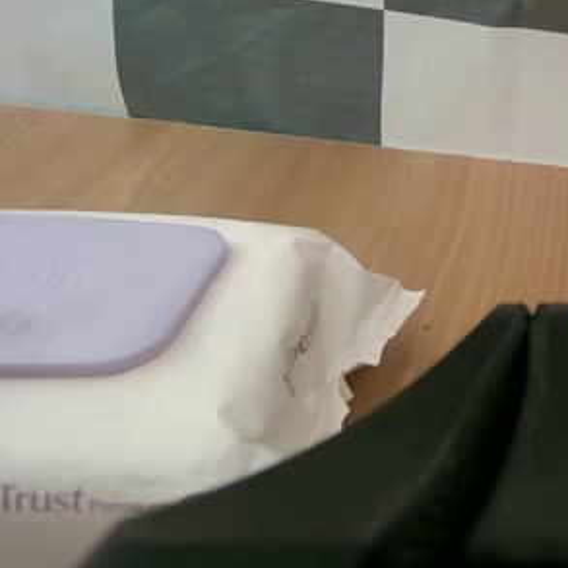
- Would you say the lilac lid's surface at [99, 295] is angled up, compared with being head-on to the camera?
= yes
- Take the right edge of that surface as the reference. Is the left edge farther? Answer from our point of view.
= yes
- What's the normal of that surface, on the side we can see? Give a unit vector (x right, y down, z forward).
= [-0.08, -0.74, -0.67]
